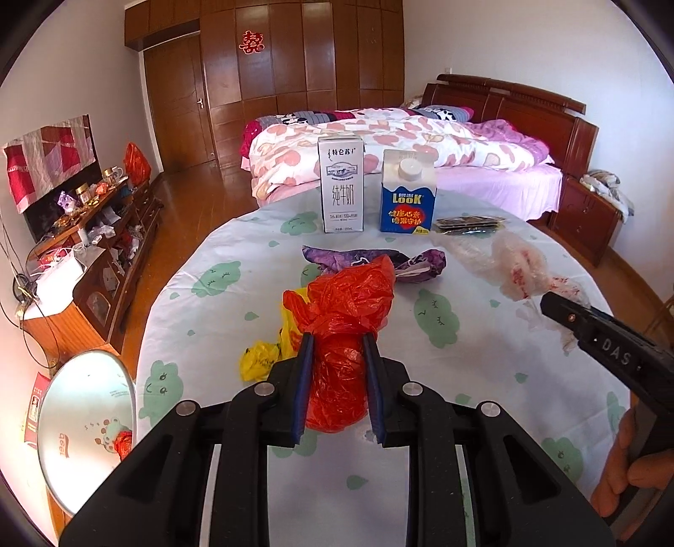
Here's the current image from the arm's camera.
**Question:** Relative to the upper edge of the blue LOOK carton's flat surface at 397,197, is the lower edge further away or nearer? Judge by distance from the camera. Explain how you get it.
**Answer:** Normal (right, down, forward): [-0.10, 0.64, -0.76]
Result: further away

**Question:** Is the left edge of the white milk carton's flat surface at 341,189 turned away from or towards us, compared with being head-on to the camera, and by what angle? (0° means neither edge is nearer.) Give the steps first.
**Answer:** Normal (right, down, forward): [0.06, 0.65, -0.76]
Result: towards by 5 degrees

